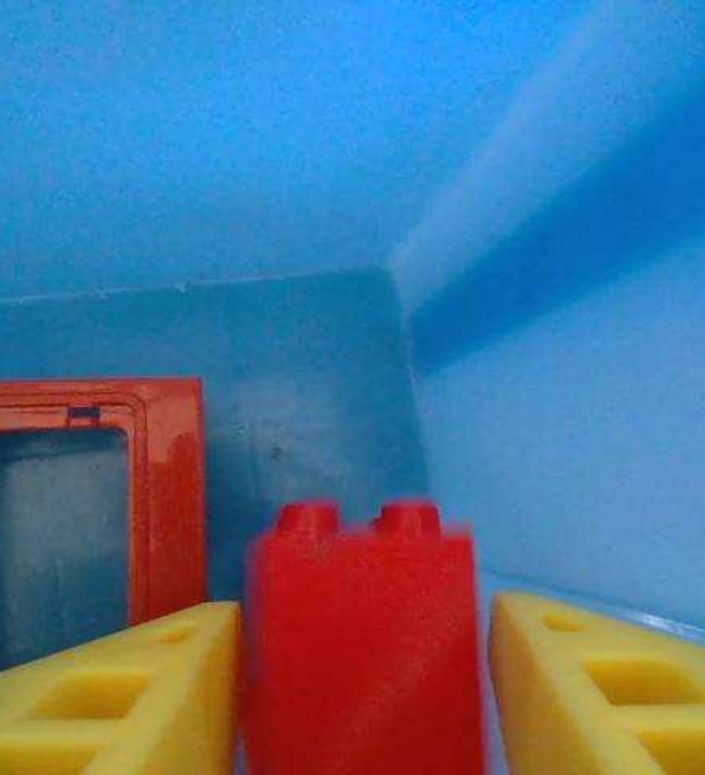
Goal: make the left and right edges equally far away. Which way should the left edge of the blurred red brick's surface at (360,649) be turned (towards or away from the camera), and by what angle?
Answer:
turn it away from the camera by 7°
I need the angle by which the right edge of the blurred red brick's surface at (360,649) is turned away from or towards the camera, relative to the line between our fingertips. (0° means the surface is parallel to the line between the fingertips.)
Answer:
away from the camera by 7°
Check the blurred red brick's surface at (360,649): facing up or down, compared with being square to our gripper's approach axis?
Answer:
up
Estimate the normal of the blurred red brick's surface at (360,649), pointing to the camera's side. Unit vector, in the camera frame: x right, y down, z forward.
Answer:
[0.10, -0.18, -0.98]
